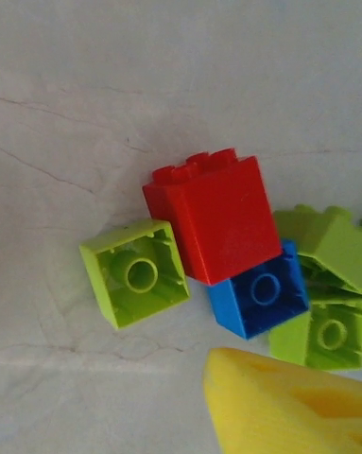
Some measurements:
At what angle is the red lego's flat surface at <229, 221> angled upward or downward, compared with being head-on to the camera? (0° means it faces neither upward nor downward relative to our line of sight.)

Down by 7°

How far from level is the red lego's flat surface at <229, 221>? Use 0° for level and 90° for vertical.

1°

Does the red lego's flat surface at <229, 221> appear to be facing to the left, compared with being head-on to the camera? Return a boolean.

False

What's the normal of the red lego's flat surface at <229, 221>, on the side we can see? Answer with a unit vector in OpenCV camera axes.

(0.48, 0.11, -0.87)

